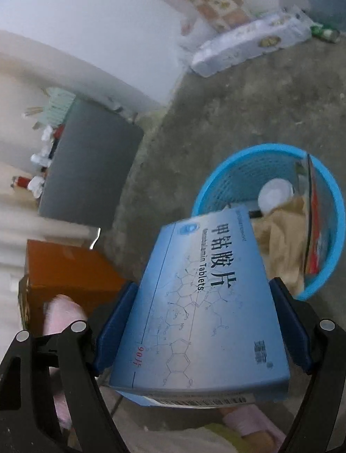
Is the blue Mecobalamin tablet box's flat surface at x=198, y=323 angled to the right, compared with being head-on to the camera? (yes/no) no
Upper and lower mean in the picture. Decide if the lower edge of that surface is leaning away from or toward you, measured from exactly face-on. toward
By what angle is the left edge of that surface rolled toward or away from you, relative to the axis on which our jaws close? away by 13 degrees
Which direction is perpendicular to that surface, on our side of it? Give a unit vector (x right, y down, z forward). [-0.29, -0.85, -0.45]
